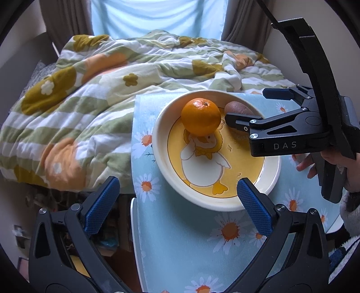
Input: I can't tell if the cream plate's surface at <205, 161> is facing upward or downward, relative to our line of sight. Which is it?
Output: Up
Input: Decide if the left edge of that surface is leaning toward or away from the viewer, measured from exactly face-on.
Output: Toward
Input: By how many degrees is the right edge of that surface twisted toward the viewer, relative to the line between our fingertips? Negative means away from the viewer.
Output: -3
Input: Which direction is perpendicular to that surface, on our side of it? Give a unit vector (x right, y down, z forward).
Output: (0.08, -0.48, -0.87)
